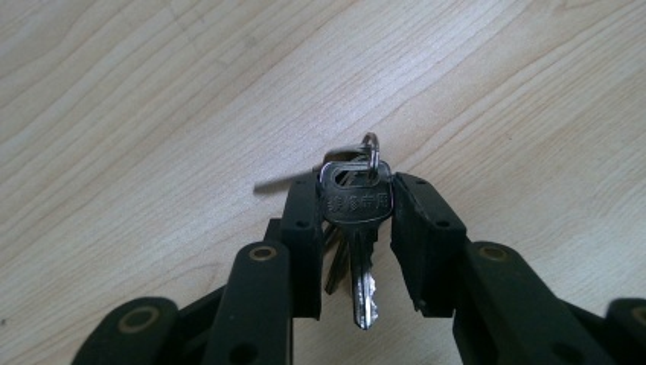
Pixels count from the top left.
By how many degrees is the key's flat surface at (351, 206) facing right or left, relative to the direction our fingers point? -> 2° right
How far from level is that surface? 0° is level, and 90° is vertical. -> 7°
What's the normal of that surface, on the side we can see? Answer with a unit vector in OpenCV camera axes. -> [0.03, -0.17, -0.98]
